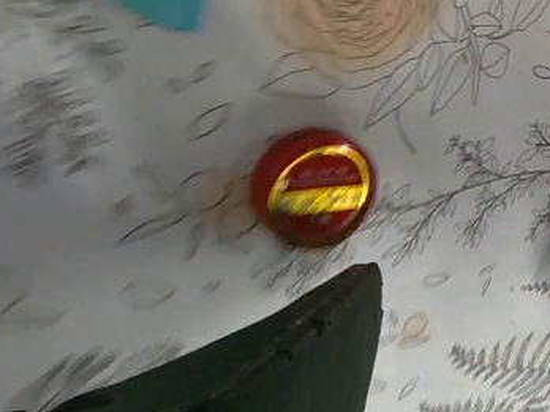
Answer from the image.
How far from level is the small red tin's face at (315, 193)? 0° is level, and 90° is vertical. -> 1°.
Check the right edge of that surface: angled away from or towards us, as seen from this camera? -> Away.
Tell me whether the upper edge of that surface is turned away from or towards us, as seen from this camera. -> Towards.
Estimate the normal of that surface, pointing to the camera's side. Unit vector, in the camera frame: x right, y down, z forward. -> [0.39, 0.41, -0.83]
